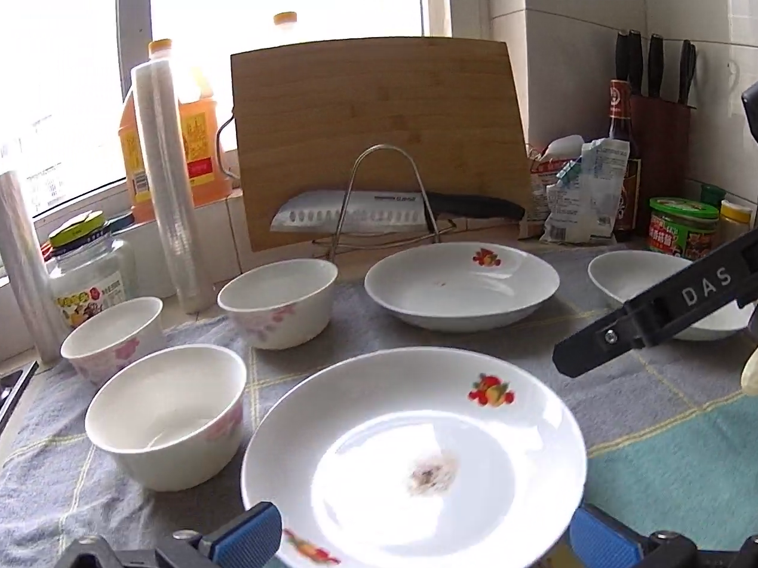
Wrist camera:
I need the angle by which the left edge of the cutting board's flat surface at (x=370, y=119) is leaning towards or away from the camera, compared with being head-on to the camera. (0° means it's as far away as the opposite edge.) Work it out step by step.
Normal (right, down, forward): x=0.21, y=0.03, z=-0.98
Result: 12° towards
